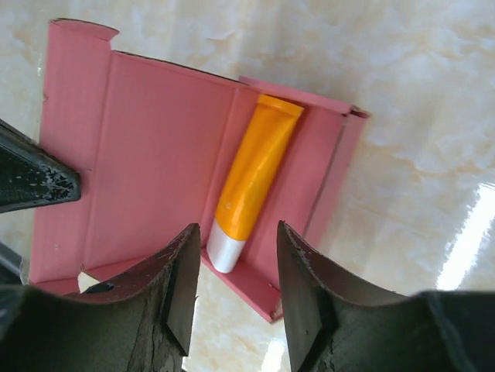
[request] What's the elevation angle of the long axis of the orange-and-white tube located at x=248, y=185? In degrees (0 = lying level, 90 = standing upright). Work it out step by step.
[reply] Ends: upper x=282, y=99; lower x=215, y=270
Axis, lower to upper (right, down, forward): (0.36, -0.91, -0.19)
Up: (-0.41, 0.11, -0.91)
Result: 4°
